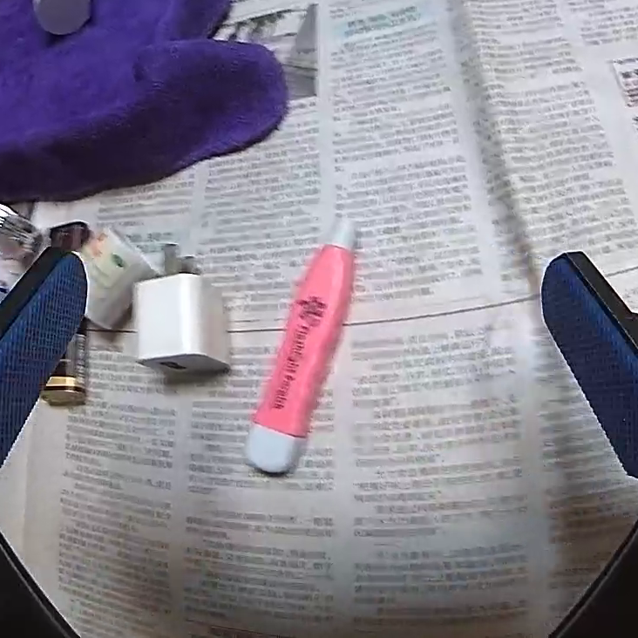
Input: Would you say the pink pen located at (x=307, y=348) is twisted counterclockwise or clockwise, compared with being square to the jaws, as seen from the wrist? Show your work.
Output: Ends: upper (x=347, y=220); lower (x=264, y=473)
Axis, lower to upper (right, down, forward): x=0.29, y=-0.95, z=0.13
Fingers: x=-0.01, y=-0.62, z=0.79
Result: Clockwise
